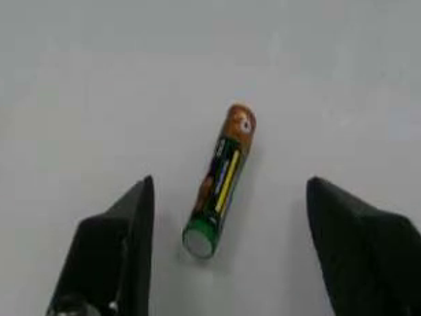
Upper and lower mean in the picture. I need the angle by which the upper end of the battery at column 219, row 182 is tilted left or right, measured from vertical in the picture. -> 20 degrees right.
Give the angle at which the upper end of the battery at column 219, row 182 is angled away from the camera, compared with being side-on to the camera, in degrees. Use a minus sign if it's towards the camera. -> 39
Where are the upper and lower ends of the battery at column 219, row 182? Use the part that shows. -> column 246, row 107 and column 193, row 256
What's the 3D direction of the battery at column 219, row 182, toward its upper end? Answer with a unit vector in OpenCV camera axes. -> [0.35, -0.69, 0.64]
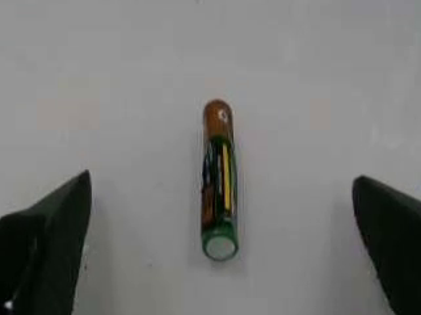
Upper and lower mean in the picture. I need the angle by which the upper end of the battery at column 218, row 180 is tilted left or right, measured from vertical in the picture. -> 1 degree left.
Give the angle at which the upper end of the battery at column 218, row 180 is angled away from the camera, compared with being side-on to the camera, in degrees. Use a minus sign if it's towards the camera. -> 41
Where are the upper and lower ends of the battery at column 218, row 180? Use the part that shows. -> column 217, row 100 and column 219, row 260
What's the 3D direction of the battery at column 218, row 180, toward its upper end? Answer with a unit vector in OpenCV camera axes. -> [0.00, -0.74, 0.68]
